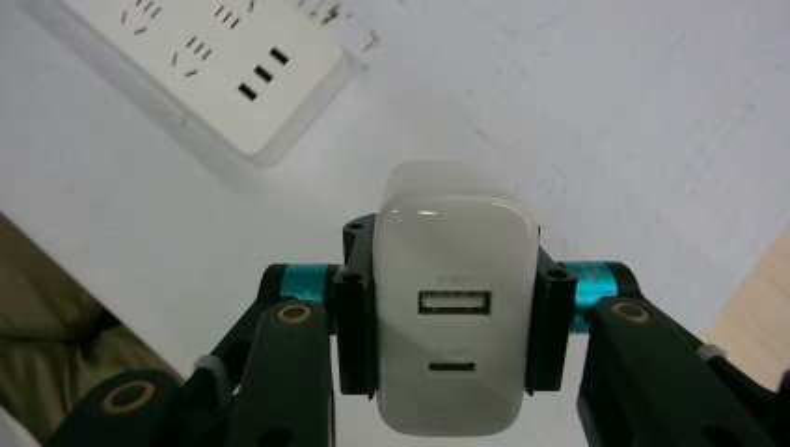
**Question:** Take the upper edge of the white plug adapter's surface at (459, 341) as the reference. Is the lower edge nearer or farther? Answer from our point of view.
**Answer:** farther

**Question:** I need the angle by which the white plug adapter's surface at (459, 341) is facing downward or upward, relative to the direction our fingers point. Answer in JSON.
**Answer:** {"direction": "up", "degrees": 4}

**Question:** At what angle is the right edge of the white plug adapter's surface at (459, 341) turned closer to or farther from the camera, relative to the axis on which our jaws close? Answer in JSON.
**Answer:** {"direction": "closer", "degrees": 2}

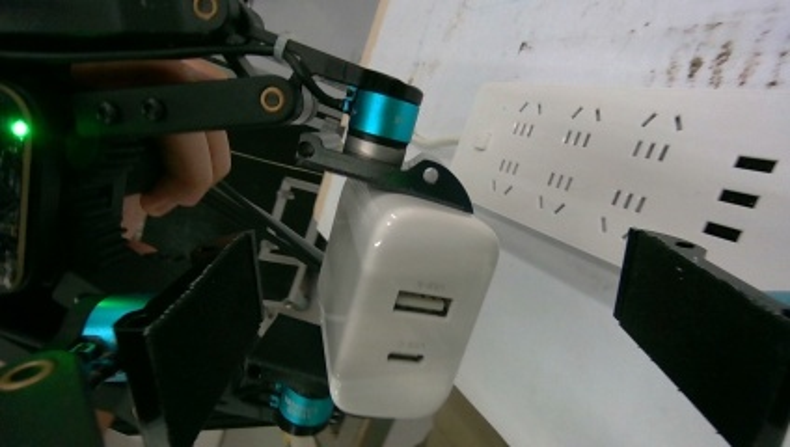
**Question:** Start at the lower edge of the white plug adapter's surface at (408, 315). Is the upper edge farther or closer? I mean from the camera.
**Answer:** closer

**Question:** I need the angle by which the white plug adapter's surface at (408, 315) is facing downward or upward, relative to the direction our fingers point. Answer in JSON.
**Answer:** {"direction": "down", "degrees": 1}

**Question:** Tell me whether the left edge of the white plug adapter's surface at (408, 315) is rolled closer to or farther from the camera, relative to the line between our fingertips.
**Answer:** closer

